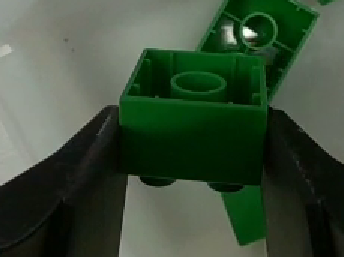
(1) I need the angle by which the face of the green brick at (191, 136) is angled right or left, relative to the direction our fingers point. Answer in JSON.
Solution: {"direction": "left", "degrees": 5}
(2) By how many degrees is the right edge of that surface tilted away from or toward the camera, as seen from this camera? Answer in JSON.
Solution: {"direction": "toward", "degrees": 5}
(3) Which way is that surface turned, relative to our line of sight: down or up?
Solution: Down
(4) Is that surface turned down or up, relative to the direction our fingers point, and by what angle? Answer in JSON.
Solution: {"direction": "up", "degrees": 33}
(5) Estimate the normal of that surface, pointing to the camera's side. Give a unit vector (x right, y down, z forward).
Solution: [-0.11, 0.41, -0.91]
